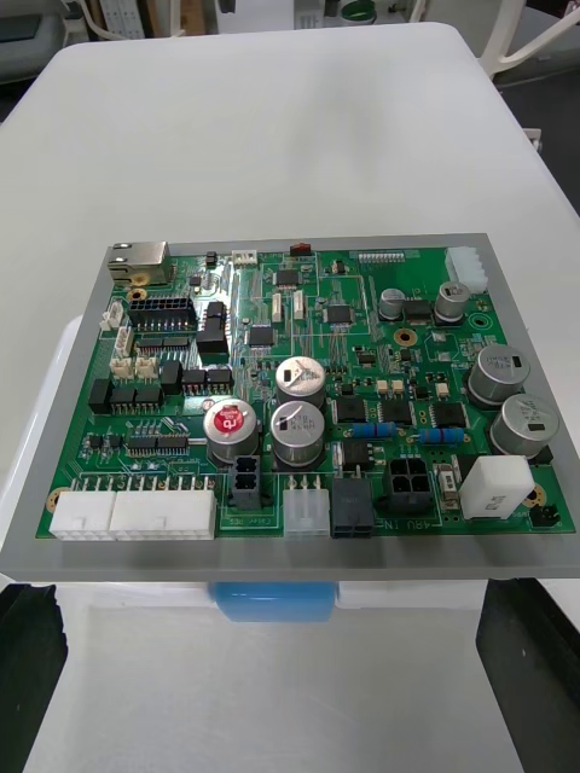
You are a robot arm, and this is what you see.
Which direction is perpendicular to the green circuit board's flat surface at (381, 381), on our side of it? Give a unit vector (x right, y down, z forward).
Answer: x=-0.05, y=-0.60, z=-0.80
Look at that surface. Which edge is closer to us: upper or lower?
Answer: lower
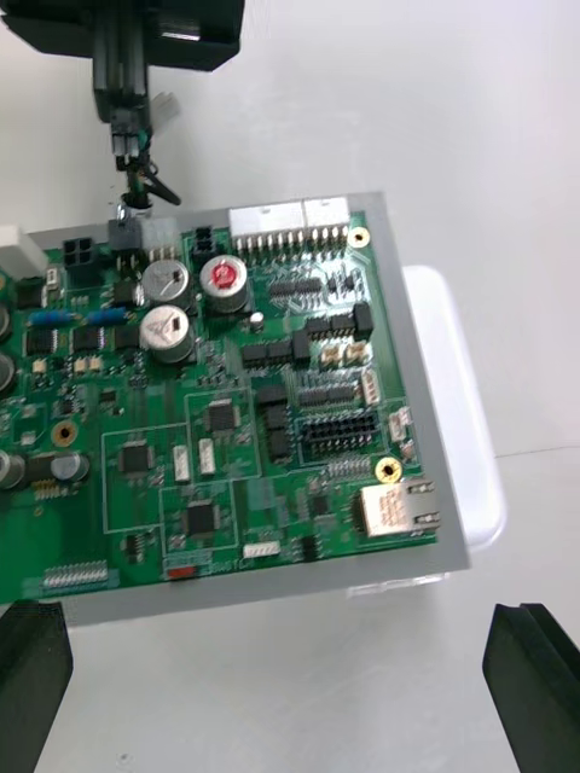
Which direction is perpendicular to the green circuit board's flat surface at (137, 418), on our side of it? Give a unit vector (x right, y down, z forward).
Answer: x=0.02, y=-0.28, z=-0.96
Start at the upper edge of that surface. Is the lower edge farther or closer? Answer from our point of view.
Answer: closer
